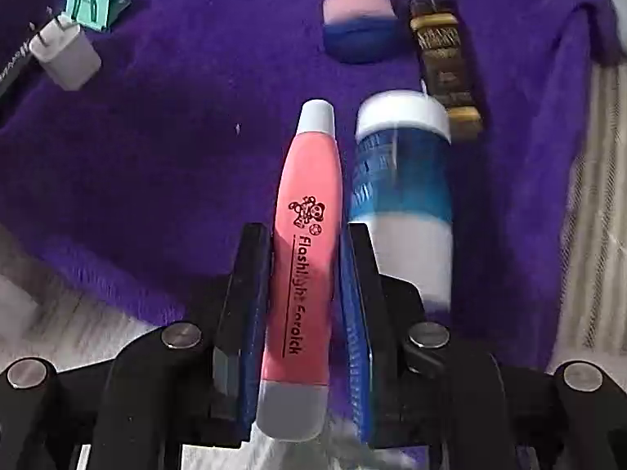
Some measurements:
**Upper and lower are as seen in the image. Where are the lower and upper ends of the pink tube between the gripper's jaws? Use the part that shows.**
(285, 440) and (318, 100)

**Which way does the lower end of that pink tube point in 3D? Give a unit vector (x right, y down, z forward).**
[-0.08, 0.96, -0.28]

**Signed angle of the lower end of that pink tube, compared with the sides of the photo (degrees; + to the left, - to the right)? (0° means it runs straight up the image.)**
5

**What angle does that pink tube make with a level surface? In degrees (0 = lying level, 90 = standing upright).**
5°

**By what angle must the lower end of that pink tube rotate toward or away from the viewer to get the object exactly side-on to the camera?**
Turn it away from the viewer by 13°

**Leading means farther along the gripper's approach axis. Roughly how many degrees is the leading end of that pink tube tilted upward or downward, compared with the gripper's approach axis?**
Up by 45°

